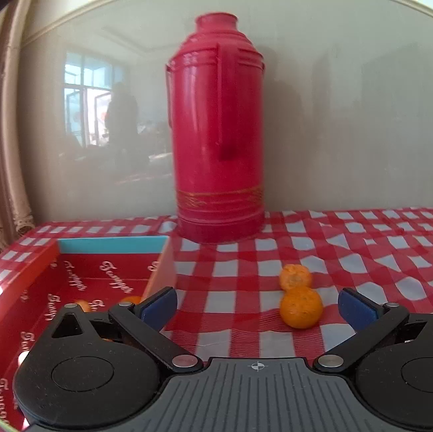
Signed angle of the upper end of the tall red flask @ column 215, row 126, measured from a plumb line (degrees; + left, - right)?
-1
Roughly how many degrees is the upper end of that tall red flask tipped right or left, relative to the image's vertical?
1 degree left
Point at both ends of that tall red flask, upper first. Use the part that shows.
column 217, row 12 and column 220, row 243
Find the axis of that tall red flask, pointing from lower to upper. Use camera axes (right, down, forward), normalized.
x=-0.06, y=-0.90, z=-0.42
